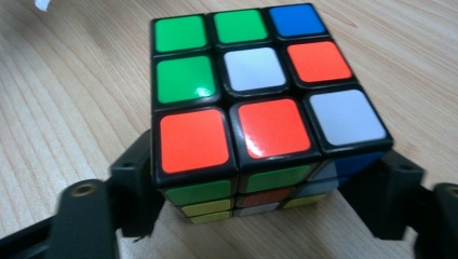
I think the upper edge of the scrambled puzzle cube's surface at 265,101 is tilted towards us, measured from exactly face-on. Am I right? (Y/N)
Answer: N
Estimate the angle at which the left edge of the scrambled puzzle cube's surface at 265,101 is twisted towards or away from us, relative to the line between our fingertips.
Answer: 1° towards
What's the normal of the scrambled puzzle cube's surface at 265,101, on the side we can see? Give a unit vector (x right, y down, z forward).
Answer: (0.02, -0.44, -0.90)
